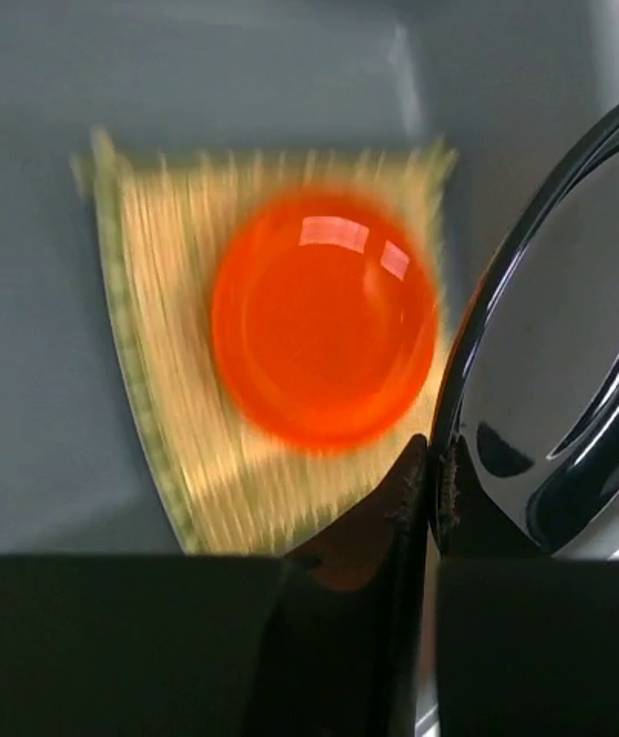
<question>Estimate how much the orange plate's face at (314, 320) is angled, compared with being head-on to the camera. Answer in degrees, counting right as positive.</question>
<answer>29</answer>
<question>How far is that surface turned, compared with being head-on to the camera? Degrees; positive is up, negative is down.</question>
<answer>-1</answer>
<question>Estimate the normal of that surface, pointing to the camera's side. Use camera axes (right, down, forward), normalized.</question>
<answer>[0.48, 0.09, -0.88]</answer>
